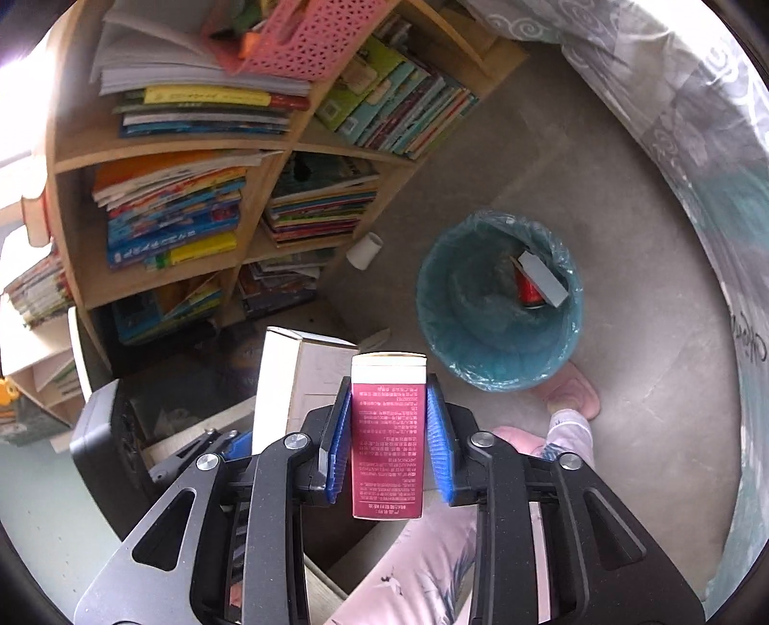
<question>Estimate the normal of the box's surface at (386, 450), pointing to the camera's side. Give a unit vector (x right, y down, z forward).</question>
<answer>(-0.07, -0.16, -0.98)</answer>
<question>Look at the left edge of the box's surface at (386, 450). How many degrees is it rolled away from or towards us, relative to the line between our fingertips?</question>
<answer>4° away from us</answer>
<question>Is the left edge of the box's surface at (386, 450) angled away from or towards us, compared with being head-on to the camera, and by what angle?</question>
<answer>4° away from us</answer>
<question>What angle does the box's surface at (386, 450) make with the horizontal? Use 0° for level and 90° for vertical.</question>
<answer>41°</answer>
